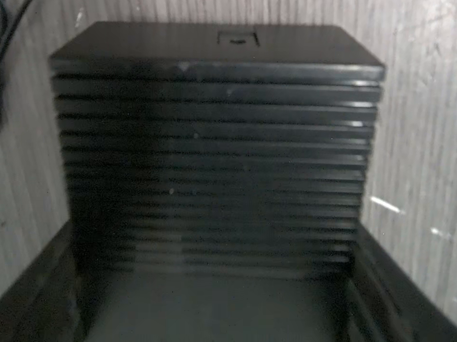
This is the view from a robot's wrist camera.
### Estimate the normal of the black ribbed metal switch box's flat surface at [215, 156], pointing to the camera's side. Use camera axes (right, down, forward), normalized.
(0.01, 0.60, -0.80)

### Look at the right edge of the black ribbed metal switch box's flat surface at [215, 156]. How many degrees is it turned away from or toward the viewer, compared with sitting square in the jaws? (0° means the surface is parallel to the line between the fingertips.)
3° toward

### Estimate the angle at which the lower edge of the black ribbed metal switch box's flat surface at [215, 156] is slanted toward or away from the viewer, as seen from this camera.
35° away

